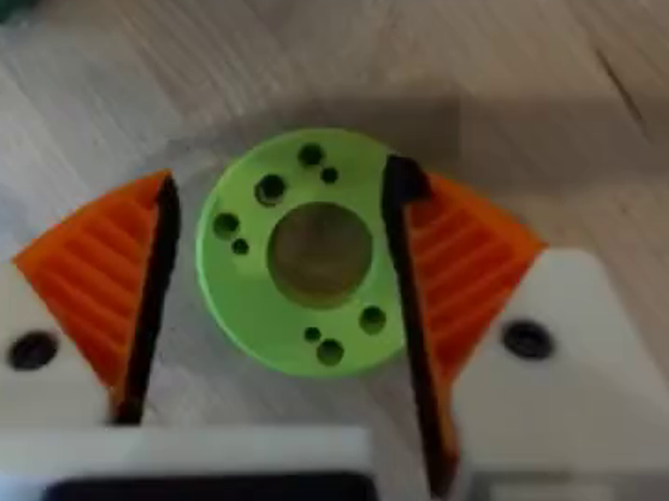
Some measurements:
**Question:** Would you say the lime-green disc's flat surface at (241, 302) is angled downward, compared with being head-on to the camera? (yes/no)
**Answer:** Yes.

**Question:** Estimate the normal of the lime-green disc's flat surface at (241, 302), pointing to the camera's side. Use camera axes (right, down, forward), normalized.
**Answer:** x=0.06, y=0.10, z=-0.99

